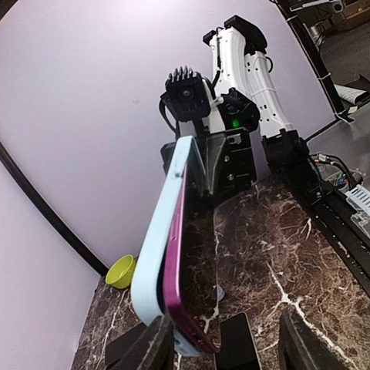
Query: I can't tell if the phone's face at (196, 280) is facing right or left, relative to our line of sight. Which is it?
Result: right
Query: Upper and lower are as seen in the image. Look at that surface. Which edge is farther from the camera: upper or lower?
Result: upper
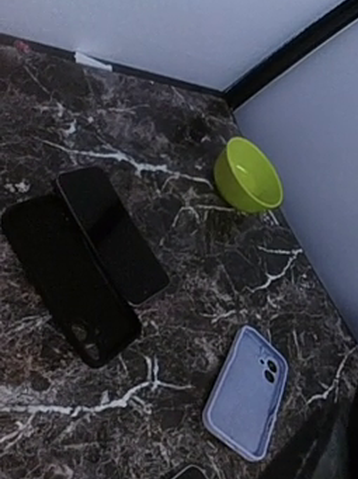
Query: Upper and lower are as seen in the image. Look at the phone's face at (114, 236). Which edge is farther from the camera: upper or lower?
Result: upper
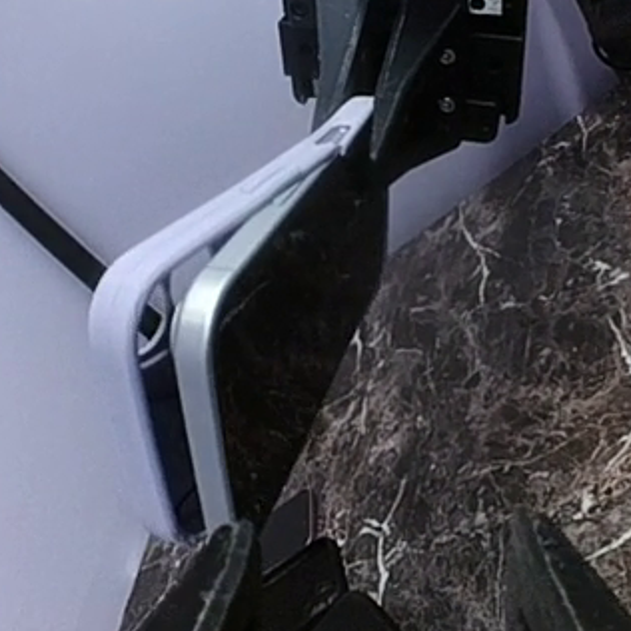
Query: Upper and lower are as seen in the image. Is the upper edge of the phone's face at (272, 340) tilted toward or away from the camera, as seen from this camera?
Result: toward
